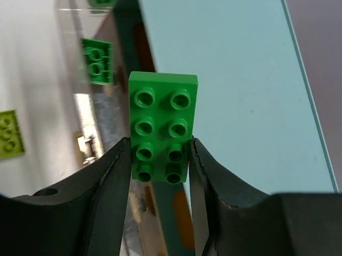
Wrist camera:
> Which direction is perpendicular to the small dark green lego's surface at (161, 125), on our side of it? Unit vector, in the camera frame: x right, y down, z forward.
(0.00, 0.54, -0.84)
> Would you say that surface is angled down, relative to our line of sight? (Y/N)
Y
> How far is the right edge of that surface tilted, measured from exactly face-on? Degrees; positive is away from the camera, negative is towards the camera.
-2
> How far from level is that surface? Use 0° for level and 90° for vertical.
48 deg.
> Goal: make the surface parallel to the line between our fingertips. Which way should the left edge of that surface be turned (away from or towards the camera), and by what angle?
Turn it 1 deg away from the camera.
